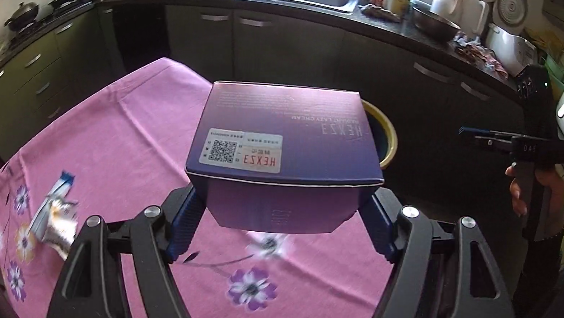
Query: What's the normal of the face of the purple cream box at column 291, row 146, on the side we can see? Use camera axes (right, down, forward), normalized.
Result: x=0.08, y=-0.52, z=-0.85
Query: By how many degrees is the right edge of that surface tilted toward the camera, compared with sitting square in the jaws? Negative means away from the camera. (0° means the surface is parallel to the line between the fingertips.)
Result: -3
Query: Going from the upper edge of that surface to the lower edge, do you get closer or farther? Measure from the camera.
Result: Closer
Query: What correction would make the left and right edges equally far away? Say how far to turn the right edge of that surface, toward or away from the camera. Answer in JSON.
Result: {"turn": "toward", "degrees": 8}
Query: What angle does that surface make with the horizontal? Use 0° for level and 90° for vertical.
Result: 6°
